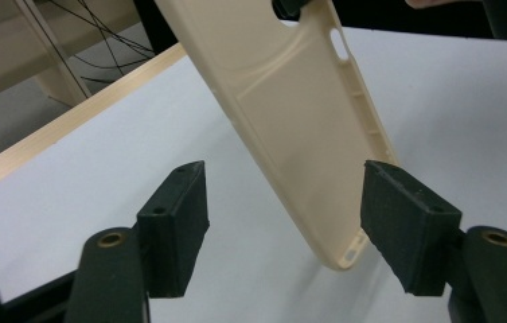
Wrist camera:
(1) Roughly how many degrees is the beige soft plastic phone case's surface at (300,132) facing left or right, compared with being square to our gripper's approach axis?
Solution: 40 degrees right
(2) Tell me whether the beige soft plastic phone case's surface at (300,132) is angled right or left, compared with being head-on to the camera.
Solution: right
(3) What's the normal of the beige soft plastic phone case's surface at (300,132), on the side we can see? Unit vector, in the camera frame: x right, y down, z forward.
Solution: x=0.59, y=-0.04, z=-0.80
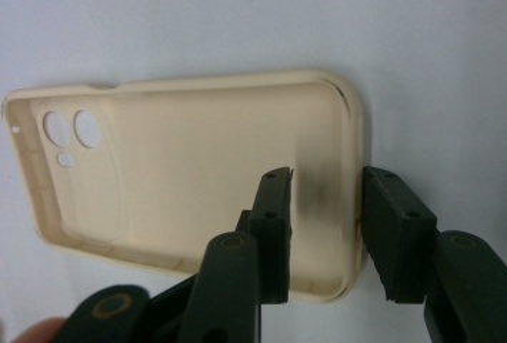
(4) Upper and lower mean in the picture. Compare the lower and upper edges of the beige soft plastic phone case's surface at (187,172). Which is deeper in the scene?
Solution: lower
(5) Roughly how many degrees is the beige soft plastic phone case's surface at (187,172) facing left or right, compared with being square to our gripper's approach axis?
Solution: 19 degrees left
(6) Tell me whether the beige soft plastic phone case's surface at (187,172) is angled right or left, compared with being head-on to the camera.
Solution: left
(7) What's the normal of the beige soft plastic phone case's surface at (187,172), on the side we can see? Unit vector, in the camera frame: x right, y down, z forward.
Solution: x=-0.47, y=0.27, z=-0.84
